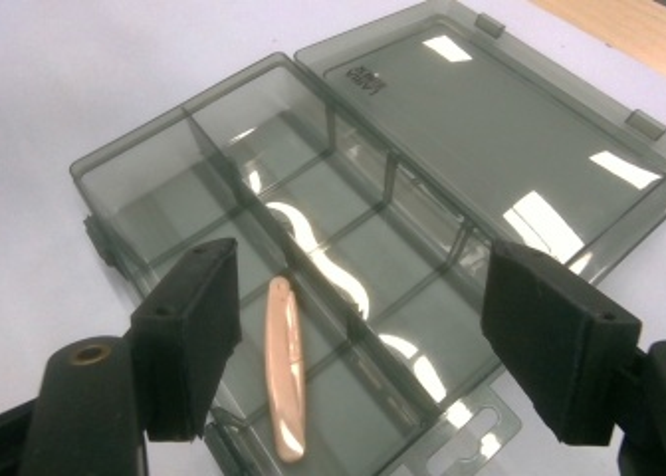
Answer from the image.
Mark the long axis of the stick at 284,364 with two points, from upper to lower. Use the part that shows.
280,276 and 289,461
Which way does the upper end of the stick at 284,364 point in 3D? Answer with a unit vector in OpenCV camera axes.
(-0.10, -0.86, 0.50)
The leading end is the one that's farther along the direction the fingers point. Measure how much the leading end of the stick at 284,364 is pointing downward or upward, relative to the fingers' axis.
41 degrees upward.
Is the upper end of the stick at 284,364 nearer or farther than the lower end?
Farther.
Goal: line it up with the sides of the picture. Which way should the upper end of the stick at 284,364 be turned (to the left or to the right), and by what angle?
Turn it 3 degrees to the right.
